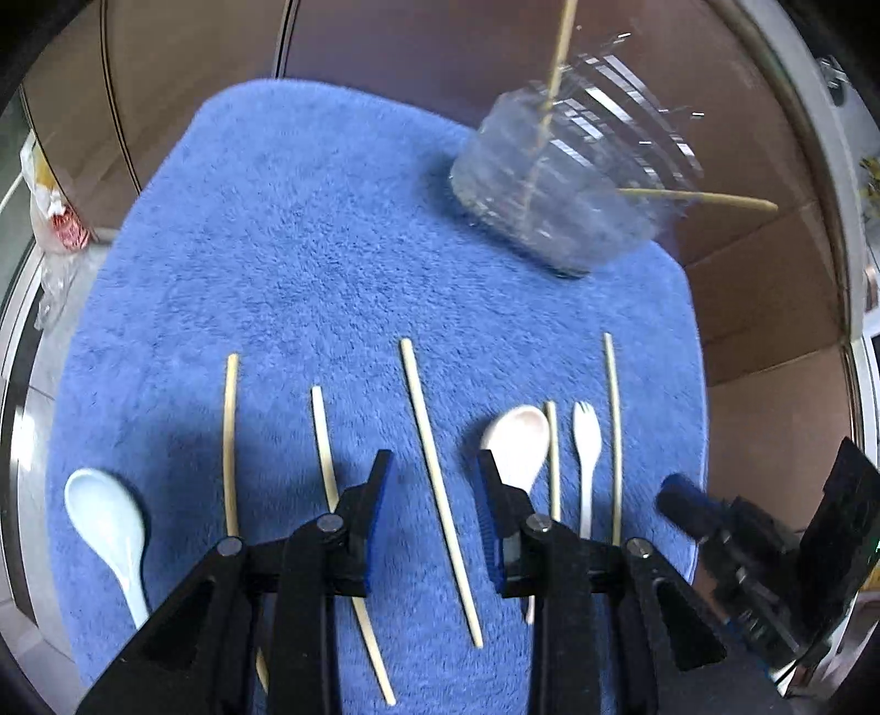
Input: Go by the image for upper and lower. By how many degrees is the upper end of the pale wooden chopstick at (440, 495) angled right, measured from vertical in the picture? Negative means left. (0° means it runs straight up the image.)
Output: -14
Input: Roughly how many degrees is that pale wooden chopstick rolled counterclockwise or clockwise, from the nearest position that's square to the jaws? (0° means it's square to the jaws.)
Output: Counterclockwise by 15°
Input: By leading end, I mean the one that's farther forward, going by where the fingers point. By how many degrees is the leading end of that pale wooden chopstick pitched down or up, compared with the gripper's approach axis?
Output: Up by 66°
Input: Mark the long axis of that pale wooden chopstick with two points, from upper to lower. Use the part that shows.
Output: (403, 338) and (479, 648)
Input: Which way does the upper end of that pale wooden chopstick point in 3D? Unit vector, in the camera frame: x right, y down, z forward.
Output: x=-0.23, y=-0.96, z=0.18
